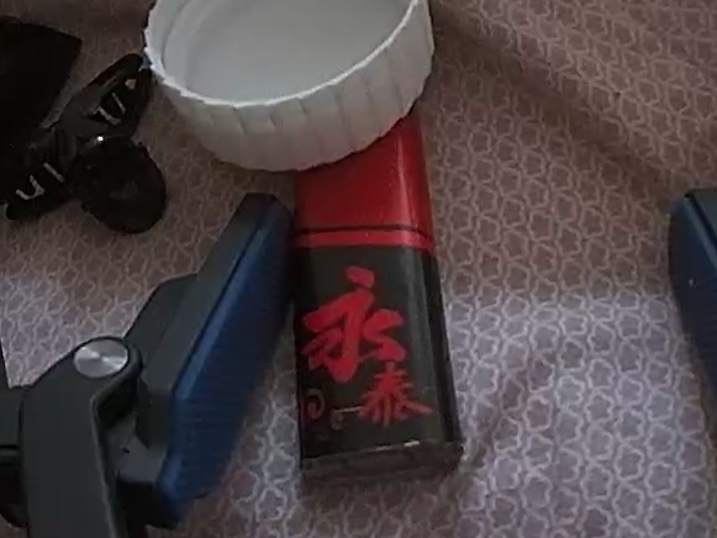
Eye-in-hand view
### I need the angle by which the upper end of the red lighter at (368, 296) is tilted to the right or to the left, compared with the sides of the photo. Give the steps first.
Ends: upper (361, 115); lower (380, 475)
Result: left by 3°

